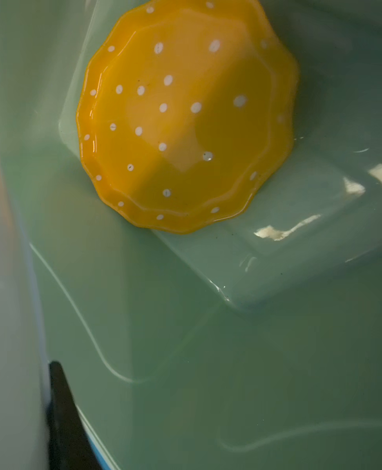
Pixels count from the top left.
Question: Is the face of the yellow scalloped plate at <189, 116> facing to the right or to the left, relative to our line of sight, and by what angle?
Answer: 24 degrees to the left

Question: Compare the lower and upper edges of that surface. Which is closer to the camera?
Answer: the upper edge

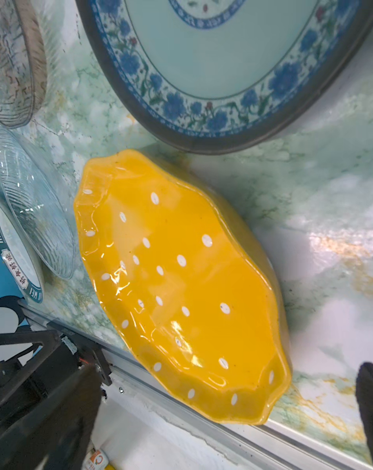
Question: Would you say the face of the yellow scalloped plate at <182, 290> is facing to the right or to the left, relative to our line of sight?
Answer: to the left

